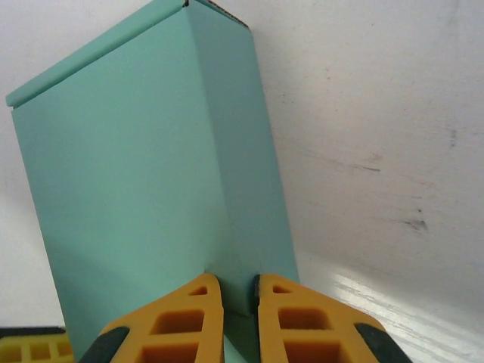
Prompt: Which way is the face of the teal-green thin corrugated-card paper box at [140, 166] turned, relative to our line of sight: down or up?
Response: Down.

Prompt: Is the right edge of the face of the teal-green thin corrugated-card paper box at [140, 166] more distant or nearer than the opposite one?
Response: Nearer.

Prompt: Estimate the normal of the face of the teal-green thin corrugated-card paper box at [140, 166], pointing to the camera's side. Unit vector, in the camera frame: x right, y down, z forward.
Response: [-0.47, 0.18, -0.86]

